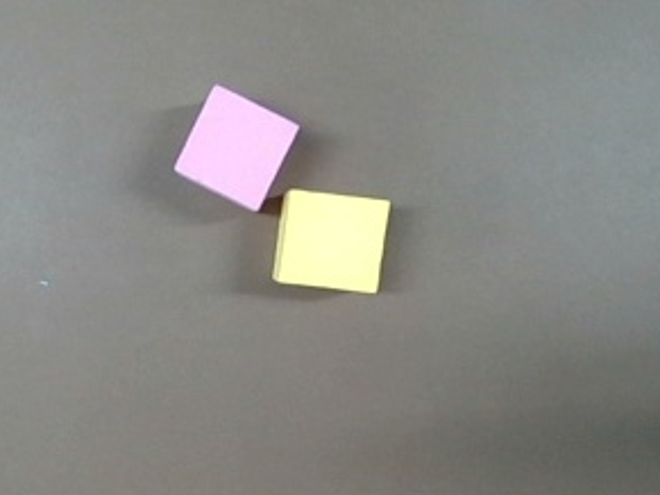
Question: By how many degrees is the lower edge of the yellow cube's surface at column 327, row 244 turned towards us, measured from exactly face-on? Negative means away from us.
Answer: 1

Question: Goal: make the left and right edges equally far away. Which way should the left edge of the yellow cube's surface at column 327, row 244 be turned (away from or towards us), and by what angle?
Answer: Turn it 7 degrees away from us

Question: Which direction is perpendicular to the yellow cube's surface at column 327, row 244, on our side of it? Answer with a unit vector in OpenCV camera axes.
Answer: [0.12, -0.01, -0.99]

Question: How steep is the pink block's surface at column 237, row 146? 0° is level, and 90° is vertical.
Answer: 1 degree

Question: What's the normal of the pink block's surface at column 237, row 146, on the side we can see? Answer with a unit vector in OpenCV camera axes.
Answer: [0.12, 0.02, -0.99]

